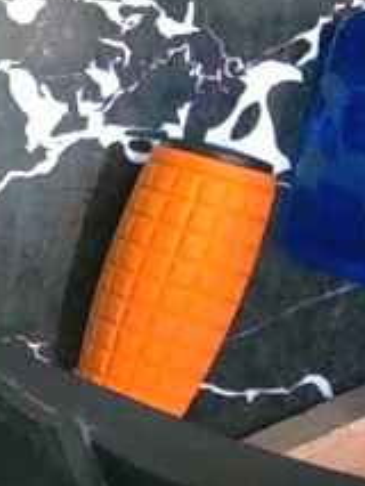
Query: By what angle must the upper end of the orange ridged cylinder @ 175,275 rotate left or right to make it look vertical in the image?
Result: turn it left by 19°
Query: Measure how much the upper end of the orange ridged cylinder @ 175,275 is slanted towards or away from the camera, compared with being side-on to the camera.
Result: towards the camera by 5°
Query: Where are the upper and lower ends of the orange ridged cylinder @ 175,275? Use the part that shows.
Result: 217,148 and 132,399
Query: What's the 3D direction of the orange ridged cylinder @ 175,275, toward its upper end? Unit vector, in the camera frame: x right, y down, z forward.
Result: [0.29, -0.95, -0.06]
